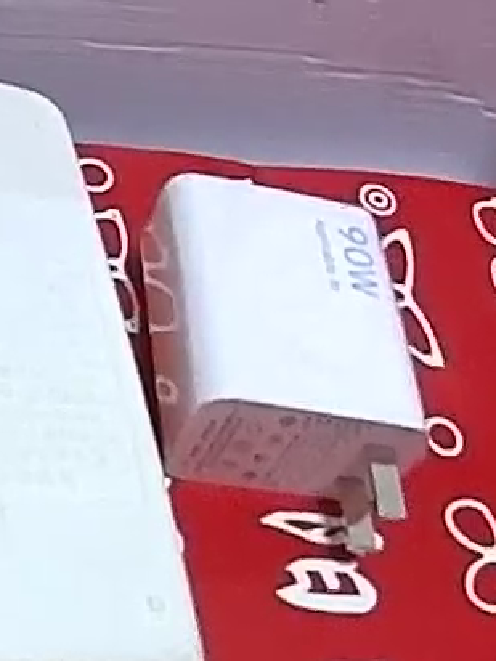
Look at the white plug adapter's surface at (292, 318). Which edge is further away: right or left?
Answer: the right edge
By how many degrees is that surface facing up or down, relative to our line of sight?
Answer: up by 41°
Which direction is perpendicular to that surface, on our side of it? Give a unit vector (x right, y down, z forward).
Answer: (0.33, -0.61, -0.72)
